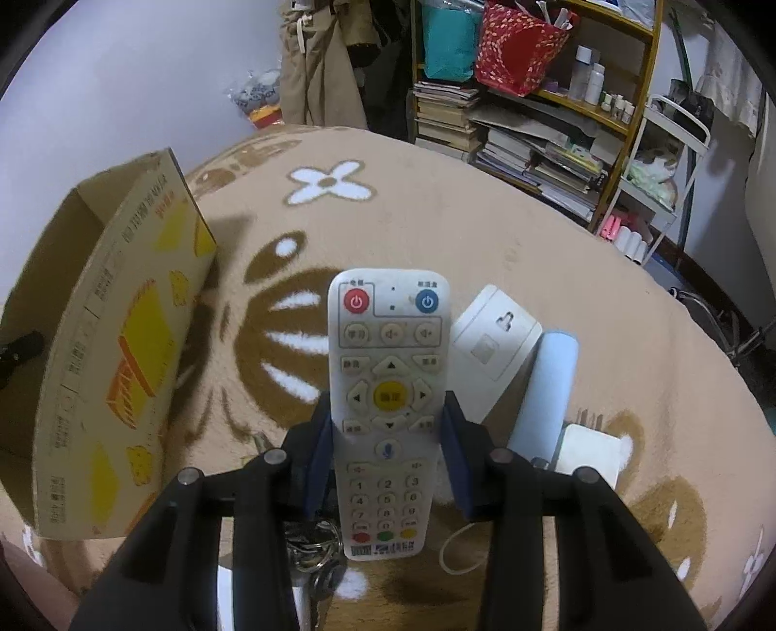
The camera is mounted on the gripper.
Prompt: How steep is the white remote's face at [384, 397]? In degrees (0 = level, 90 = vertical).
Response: 35°.

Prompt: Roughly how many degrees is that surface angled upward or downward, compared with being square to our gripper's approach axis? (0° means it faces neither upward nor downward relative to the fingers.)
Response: 10° upward.

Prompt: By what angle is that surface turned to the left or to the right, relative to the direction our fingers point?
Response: 5° to the right.

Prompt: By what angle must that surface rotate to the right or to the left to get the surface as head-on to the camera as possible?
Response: Turn it 6° to the left.

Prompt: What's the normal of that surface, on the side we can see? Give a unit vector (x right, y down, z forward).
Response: x=0.10, y=0.06, z=-0.99

